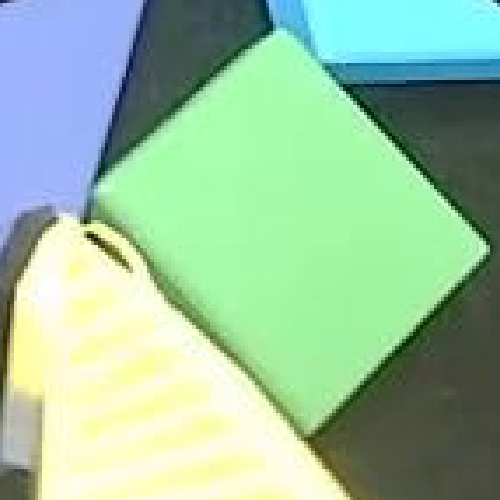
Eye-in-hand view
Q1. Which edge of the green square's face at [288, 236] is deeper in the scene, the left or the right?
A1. The right edge

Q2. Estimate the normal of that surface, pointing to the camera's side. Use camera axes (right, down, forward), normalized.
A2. x=0.49, y=-0.26, z=-0.83

